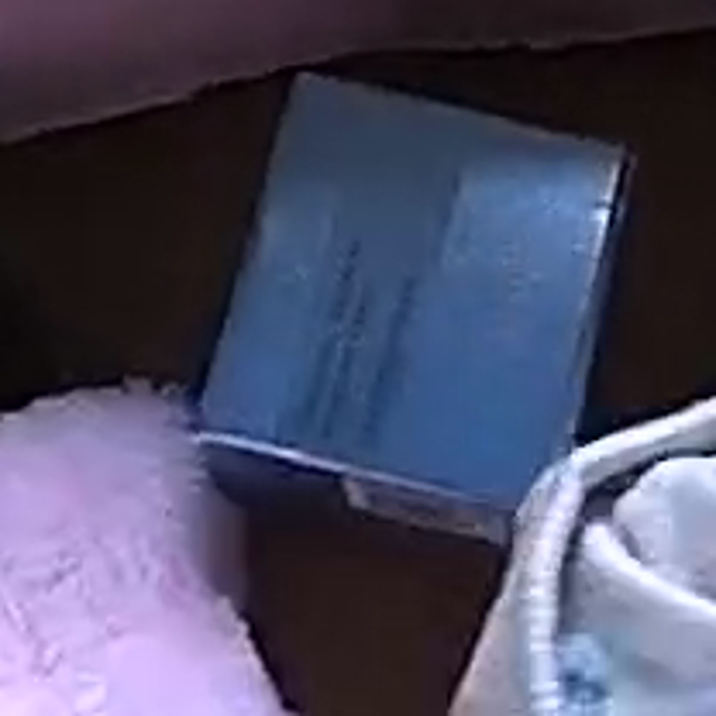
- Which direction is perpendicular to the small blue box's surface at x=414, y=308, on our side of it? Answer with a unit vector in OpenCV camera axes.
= (-0.09, -0.28, -0.96)
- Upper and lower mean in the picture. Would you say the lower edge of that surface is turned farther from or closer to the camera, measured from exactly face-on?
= Closer to the camera.
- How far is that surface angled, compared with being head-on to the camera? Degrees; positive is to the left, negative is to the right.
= 4
